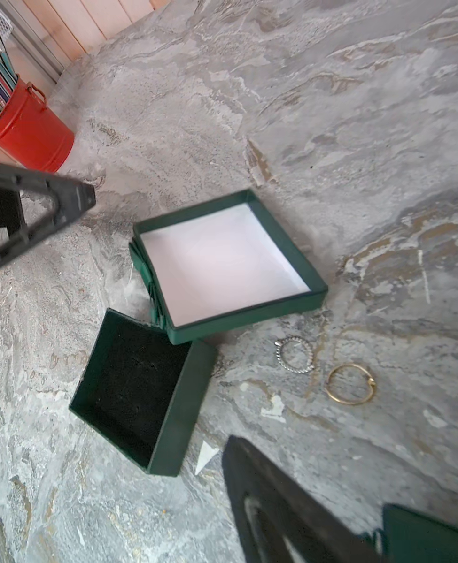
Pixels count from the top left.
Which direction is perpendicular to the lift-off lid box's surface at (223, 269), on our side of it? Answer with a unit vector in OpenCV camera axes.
x=0.04, y=-0.61, z=-0.79

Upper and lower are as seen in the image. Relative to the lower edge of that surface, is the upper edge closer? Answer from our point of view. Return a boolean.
false

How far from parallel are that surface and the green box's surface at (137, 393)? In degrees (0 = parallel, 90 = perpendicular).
26 deg

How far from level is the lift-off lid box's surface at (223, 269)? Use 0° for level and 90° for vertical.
26 deg

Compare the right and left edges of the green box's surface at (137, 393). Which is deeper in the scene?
left

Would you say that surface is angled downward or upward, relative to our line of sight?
up

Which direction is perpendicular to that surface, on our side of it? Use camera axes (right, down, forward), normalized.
x=-0.36, y=-0.43, z=-0.83

